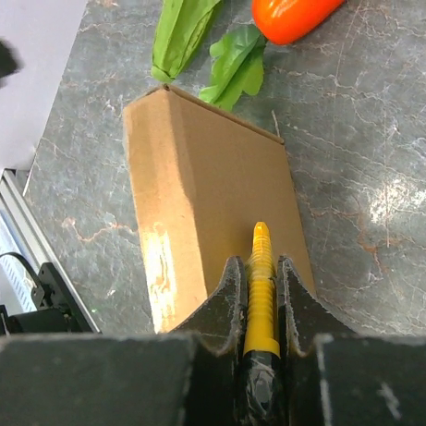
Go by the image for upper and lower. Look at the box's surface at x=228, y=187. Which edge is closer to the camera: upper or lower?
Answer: Lower
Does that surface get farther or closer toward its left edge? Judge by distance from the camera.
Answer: Closer
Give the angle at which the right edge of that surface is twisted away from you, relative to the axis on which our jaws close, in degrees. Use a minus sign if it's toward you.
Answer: 59
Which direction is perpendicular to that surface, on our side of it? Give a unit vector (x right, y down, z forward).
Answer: [0.78, -0.26, -0.57]
